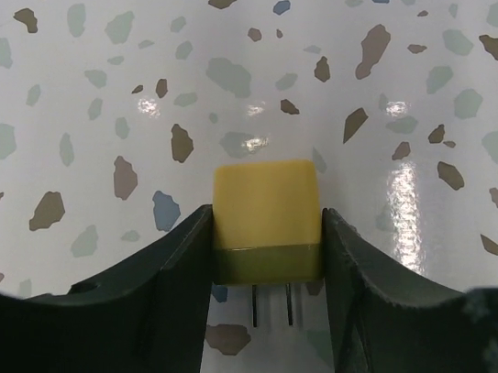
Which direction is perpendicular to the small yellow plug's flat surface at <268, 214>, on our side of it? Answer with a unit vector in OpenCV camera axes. [-0.16, -0.26, -0.95]
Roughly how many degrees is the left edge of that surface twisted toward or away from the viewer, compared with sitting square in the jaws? away by 4°
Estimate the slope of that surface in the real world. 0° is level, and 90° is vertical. 5°
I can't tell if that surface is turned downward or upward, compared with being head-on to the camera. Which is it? up
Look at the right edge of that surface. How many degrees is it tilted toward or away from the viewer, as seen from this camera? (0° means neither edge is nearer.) toward by 7°
